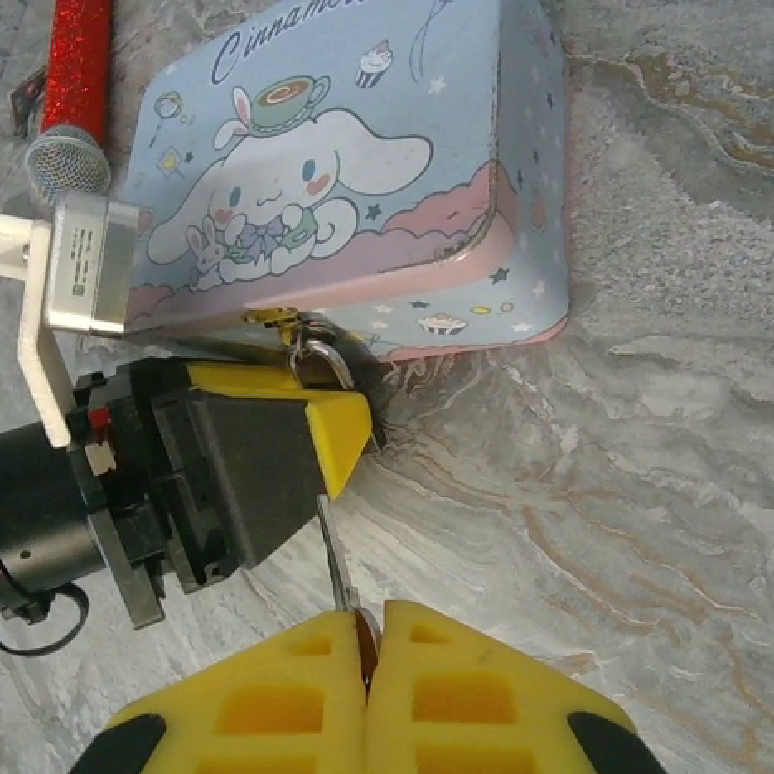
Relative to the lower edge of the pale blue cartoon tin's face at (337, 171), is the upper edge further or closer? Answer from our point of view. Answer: Further.
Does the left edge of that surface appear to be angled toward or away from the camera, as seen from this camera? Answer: Away from the camera.
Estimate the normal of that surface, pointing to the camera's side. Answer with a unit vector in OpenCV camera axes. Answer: [-0.53, -0.25, -0.81]
